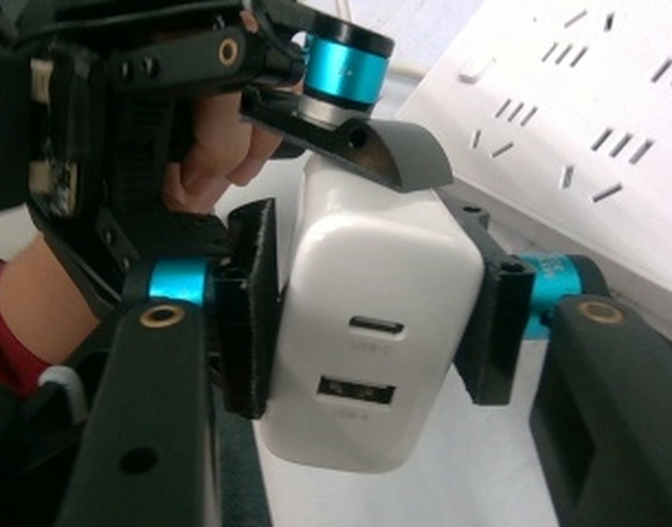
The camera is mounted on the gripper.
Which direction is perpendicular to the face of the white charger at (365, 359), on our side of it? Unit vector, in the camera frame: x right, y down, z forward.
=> [-0.01, 0.35, -0.94]
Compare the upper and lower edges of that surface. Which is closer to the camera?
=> upper
